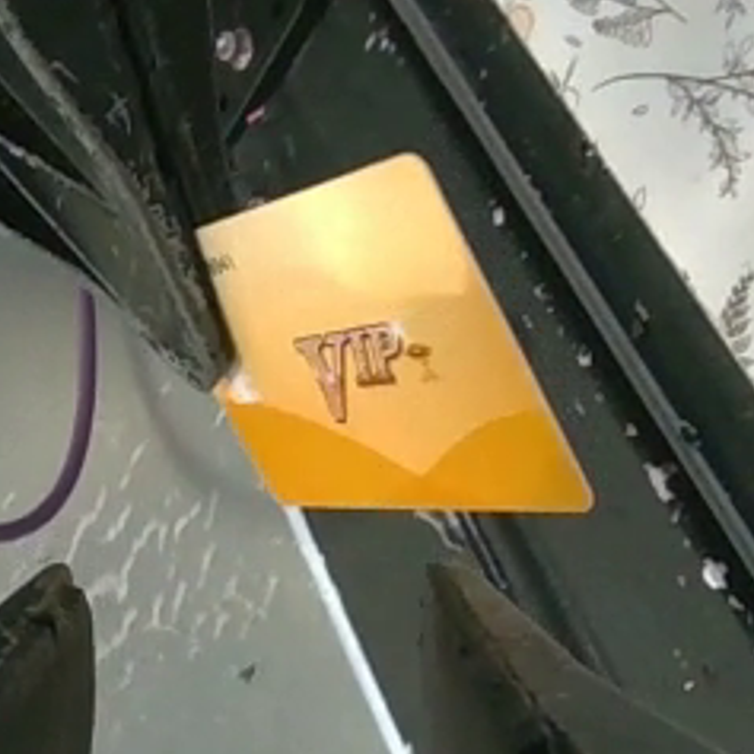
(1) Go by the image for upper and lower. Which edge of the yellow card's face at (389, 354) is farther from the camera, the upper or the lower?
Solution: The lower edge.
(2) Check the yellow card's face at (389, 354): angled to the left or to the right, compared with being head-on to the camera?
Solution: To the left.
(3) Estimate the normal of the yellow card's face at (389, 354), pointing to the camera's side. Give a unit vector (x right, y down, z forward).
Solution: x=-0.70, y=0.48, z=-0.52
